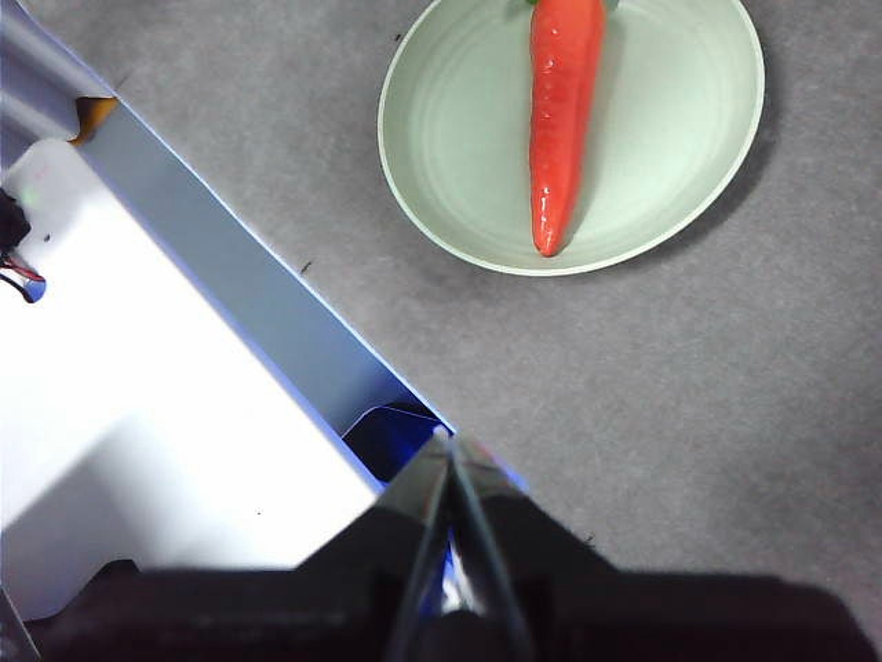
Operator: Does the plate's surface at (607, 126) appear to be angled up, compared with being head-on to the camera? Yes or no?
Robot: Yes.
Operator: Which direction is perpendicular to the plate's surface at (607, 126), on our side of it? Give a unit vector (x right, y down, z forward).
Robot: (-0.31, -0.24, -0.92)
